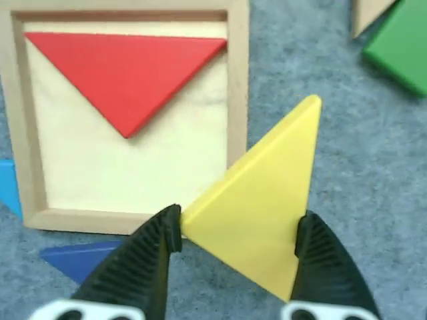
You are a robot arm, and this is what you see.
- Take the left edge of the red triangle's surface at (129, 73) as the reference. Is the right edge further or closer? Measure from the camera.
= Closer
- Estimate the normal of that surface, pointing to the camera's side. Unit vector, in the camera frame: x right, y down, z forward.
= [-0.12, 0.18, -0.98]
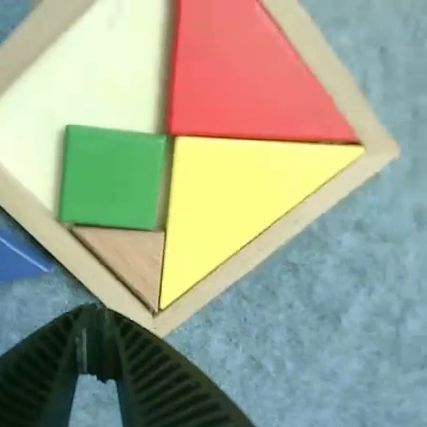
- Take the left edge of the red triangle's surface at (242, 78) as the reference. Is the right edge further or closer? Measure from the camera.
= Further
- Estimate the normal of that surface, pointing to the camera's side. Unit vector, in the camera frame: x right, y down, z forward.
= [0.24, 0.25, -0.94]
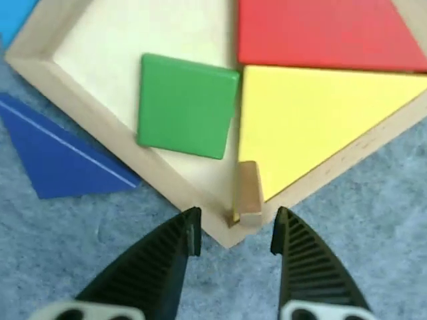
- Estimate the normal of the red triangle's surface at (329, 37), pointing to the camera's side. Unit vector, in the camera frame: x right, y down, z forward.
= [-0.03, 0.42, -0.91]
